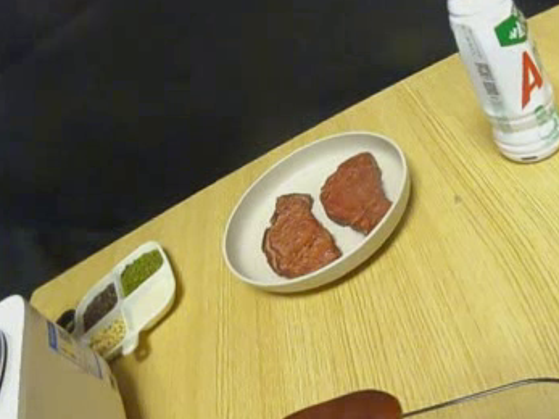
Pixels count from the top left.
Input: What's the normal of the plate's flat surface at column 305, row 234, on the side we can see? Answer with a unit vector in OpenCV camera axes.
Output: [-0.57, -0.63, -0.53]
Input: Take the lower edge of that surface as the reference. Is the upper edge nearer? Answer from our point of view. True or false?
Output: false
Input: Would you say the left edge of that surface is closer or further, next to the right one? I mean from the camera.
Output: further
